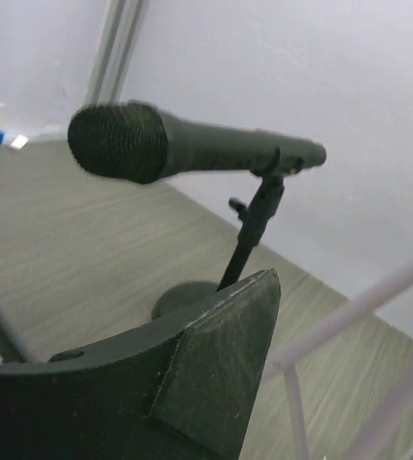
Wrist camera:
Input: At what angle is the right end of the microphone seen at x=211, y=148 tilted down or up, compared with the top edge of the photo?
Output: down by 4 deg
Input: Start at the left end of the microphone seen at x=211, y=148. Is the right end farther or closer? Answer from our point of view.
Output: farther
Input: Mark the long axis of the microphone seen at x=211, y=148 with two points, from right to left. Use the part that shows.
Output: x=325, y=157 and x=67, y=138
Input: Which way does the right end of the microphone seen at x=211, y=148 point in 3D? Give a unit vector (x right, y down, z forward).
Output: [0.69, -0.13, 0.71]
